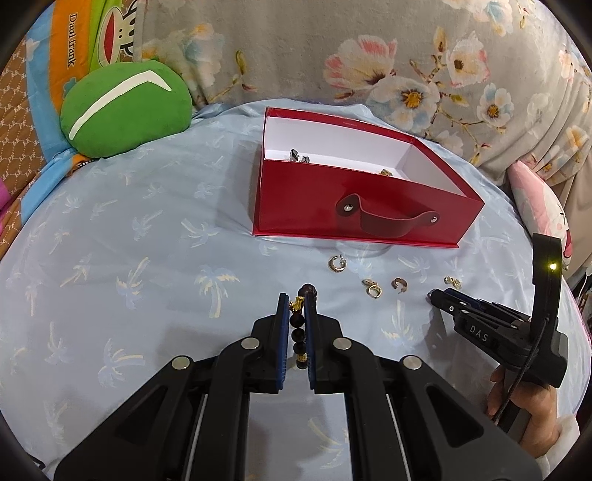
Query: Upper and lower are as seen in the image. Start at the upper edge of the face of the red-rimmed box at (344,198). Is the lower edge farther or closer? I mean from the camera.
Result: farther
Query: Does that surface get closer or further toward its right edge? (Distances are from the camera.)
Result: further
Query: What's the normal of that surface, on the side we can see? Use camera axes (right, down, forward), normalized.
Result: (0.08, 0.70, -0.71)
